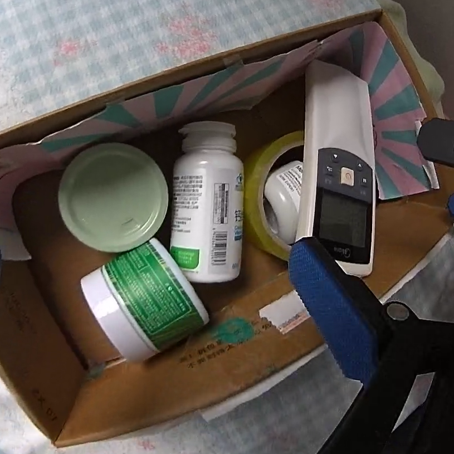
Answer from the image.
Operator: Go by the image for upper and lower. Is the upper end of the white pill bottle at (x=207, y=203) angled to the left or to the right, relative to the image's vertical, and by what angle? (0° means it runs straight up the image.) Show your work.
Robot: Ends: upper (x=207, y=121); lower (x=205, y=283)
Result: to the right by 1 degree
